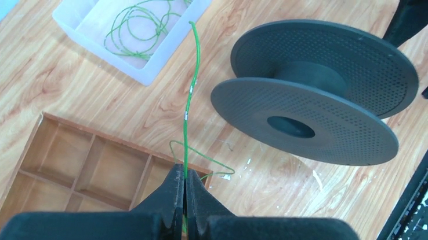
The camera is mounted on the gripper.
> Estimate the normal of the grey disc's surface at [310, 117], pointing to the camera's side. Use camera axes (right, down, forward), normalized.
[-0.43, 0.85, -0.29]
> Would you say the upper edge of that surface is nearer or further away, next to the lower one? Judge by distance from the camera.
nearer
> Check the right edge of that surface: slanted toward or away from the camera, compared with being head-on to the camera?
toward
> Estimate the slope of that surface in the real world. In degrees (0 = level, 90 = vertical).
89°
